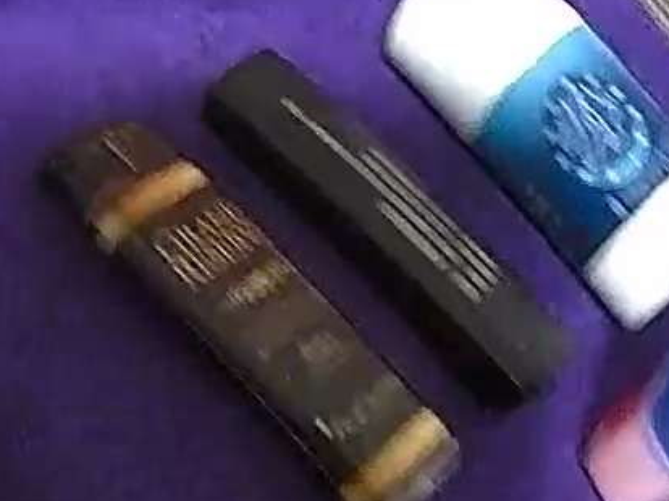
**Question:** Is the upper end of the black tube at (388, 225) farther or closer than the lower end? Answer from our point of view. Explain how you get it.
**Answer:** Ends: upper (227, 67); lower (539, 393)
Axis, lower to upper (right, down, forward): x=-0.69, y=-0.71, z=0.16
Result: Farther

